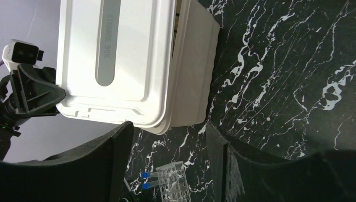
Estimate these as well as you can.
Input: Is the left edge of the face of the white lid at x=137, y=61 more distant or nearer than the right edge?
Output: more distant
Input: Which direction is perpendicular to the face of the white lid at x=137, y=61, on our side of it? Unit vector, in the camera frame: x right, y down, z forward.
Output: x=-0.28, y=0.01, z=-0.96
